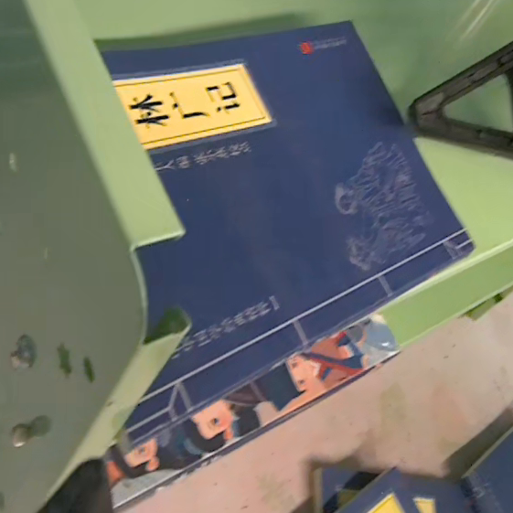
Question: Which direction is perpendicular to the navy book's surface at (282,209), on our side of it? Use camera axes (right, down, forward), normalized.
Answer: x=0.42, y=-0.40, z=-0.81

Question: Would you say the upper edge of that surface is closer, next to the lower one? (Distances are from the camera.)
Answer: No

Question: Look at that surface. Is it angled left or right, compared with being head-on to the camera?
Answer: Right

